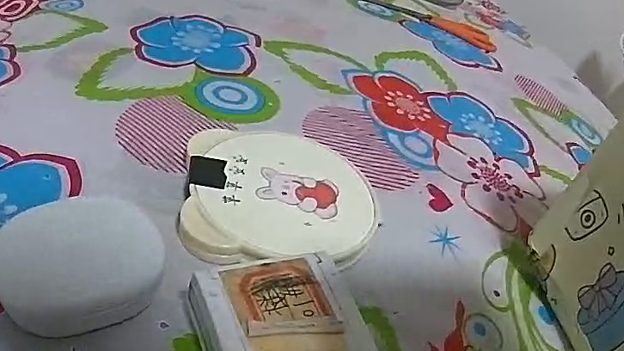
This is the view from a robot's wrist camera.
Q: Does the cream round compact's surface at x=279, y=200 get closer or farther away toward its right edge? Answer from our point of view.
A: Farther away.
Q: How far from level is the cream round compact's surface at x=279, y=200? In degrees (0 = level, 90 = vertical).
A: 2°.
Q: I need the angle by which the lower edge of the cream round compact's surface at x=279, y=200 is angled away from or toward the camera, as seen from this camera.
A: Toward by 47°.
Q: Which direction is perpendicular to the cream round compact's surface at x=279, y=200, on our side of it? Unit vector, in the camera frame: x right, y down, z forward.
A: [0.24, -0.75, -0.62]
